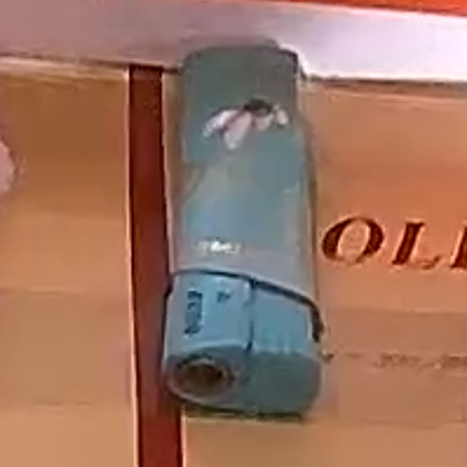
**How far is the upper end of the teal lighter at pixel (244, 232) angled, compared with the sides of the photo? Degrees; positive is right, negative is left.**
0

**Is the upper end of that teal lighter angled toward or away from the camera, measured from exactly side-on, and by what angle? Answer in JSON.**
{"direction": "away", "degrees": 50}

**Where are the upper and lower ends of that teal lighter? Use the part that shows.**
(245, 45) and (243, 419)

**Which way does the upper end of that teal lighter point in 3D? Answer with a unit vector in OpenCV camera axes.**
x=0.01, y=-0.66, z=0.75

